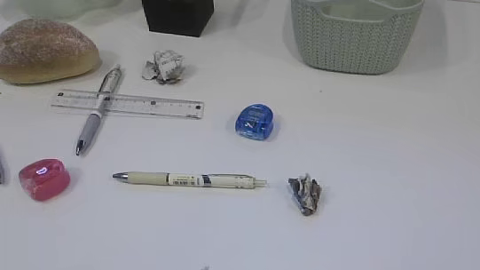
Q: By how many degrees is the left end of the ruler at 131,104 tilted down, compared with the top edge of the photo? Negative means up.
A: -5
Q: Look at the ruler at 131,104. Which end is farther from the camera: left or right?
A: the left end
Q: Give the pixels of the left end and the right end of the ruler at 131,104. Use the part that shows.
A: 50,97 and 203,111
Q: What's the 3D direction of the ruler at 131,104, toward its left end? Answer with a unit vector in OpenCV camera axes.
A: x=-0.98, y=-0.08, z=0.16
